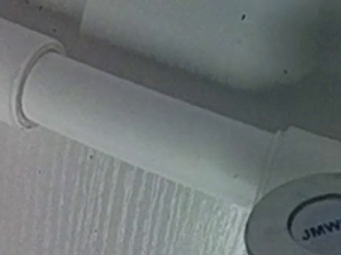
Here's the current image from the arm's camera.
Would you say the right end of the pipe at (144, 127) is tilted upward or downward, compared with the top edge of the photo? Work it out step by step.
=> Ends: right (263, 172); left (26, 79)
Result: down
